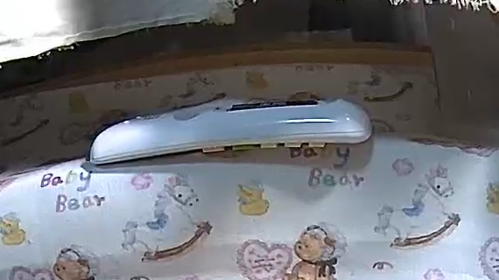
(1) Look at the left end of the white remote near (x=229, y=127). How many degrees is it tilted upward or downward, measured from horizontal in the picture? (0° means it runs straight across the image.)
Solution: Down by 5°.
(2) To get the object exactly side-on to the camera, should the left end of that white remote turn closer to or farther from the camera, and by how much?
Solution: Turn it closer to the camera by 13°.
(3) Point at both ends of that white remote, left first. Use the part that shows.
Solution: (x=88, y=147) and (x=371, y=121)
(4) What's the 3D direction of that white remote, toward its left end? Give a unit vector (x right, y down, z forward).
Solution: (-0.98, 0.08, 0.17)
